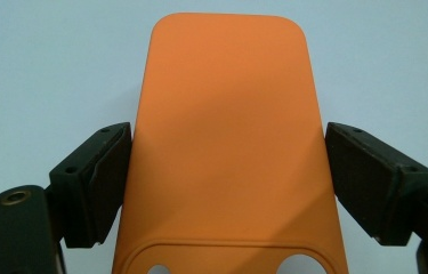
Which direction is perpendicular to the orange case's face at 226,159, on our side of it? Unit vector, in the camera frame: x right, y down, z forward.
x=0.04, y=-0.40, z=-0.91
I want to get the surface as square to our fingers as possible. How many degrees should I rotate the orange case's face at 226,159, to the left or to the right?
turn it 2 deg to the left
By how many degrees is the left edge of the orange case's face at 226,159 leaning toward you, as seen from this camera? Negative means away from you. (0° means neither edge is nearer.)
5
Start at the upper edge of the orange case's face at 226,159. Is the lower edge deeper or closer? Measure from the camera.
closer
